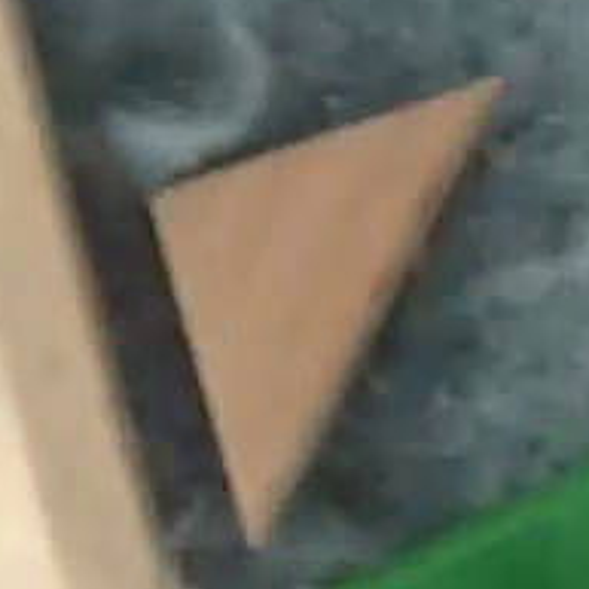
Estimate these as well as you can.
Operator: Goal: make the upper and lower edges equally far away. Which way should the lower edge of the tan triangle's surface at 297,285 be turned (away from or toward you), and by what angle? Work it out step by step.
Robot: Normal (right, down, forward): [-0.10, -0.06, -0.99]
Result: Turn it 4 degrees away from me
